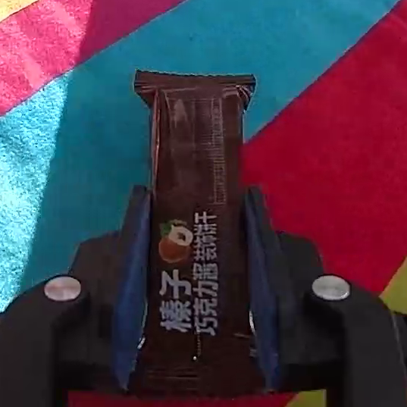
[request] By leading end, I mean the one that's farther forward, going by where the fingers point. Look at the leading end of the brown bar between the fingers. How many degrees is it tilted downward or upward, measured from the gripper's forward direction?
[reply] Upward by 36 degrees
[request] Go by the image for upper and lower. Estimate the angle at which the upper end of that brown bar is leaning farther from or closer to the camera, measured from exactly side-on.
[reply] Farther from the camera by 23 degrees
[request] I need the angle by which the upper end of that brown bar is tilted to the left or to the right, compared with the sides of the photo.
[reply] 0 degrees
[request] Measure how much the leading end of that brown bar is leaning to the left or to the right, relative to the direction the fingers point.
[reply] 0 degrees
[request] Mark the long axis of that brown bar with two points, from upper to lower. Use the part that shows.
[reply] [198, 71] and [200, 395]
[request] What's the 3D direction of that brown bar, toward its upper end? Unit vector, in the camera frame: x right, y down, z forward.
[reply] (-0.01, -0.91, 0.41)
